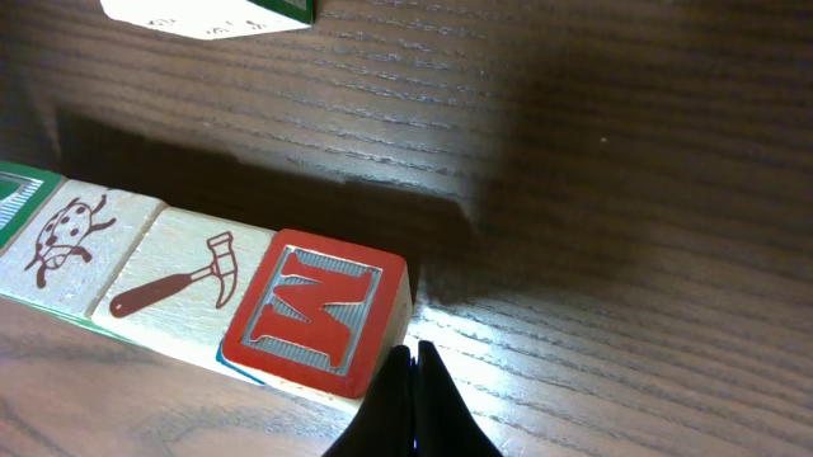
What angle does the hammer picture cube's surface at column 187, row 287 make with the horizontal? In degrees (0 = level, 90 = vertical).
42 degrees.

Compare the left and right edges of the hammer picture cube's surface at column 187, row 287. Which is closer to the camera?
The right edge.

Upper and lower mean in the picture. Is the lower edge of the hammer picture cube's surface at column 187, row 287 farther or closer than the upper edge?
Closer.

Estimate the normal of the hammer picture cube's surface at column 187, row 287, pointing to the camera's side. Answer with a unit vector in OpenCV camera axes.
x=-0.10, y=-0.42, z=-0.90

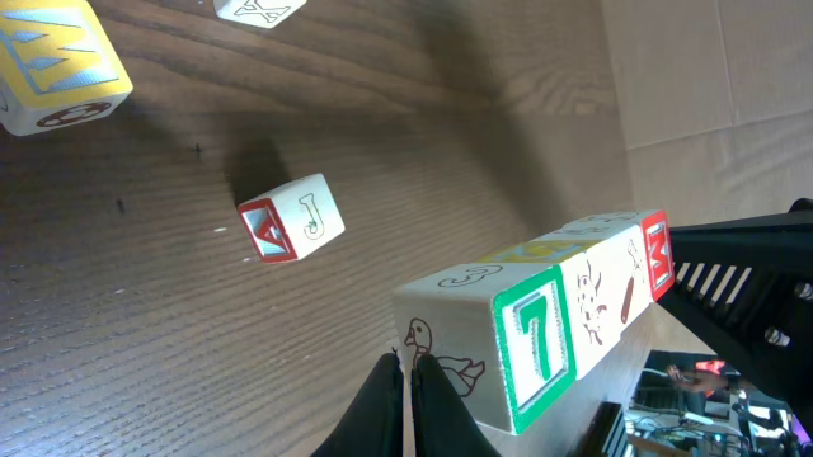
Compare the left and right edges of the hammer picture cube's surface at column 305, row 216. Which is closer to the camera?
The left edge.

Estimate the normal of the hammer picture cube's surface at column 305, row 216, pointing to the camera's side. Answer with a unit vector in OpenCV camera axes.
x=0.74, y=-0.09, z=-0.66

